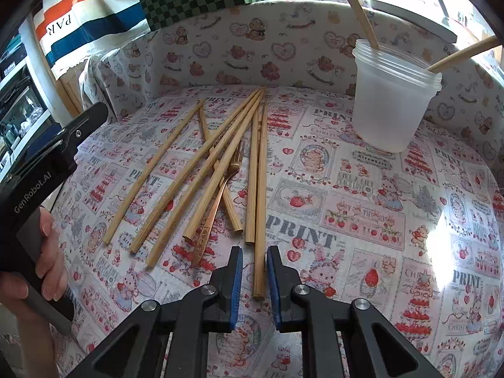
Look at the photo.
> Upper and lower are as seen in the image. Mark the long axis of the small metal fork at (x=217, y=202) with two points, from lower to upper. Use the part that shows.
(x=192, y=265) and (x=245, y=140)
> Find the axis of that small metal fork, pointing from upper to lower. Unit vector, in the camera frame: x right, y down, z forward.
x=-0.27, y=0.80, z=-0.54
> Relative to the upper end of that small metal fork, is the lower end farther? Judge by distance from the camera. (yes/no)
no
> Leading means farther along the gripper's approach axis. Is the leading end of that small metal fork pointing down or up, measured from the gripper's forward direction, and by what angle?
45 degrees up
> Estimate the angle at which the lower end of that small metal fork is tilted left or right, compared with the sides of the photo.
23 degrees left
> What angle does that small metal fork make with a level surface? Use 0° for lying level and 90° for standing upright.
1 degree
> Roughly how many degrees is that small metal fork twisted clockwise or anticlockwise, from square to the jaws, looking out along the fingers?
21 degrees clockwise
